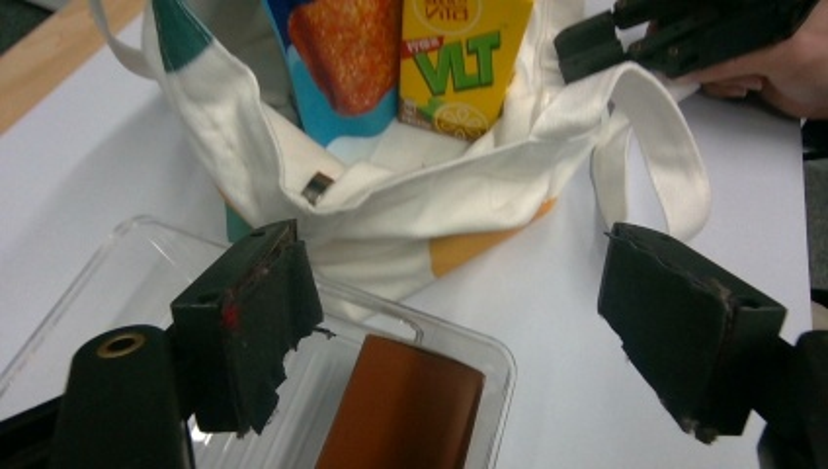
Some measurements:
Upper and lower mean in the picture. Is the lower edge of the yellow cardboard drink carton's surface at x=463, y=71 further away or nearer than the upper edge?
further away
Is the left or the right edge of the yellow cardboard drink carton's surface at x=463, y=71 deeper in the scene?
left
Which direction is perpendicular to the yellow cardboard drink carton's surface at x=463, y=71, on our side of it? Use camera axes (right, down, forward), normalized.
(-0.30, 0.82, -0.49)
